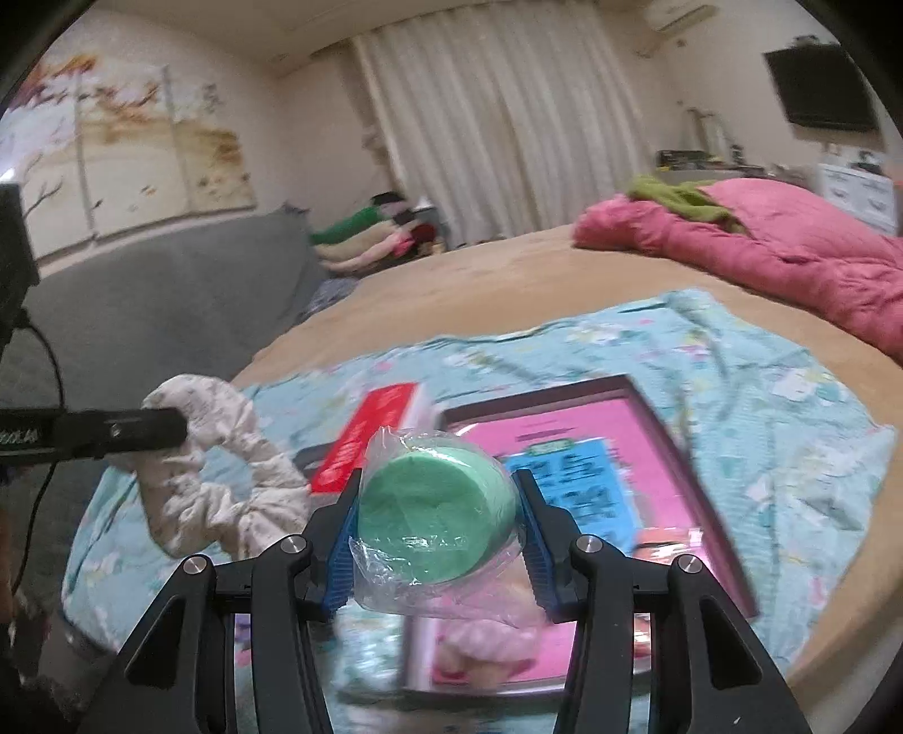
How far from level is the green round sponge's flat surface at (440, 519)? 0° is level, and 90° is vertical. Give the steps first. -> Normal (right, down, forward): [-0.20, -0.38, -0.90]
Up: [-0.27, -0.86, -0.43]
Result: 40 degrees.
